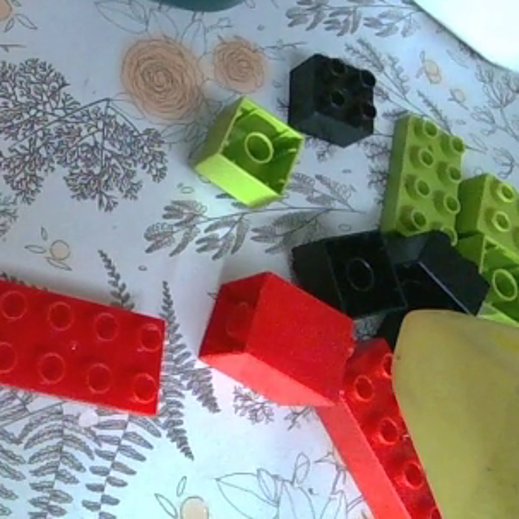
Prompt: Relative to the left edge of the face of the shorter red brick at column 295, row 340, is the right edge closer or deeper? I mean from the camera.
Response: deeper

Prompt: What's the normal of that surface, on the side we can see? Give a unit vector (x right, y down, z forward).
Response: (0.55, -0.19, -0.81)

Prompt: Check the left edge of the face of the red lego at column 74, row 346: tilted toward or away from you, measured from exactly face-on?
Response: toward me

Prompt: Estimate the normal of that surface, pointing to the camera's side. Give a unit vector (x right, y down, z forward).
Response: (0.56, -0.17, -0.81)

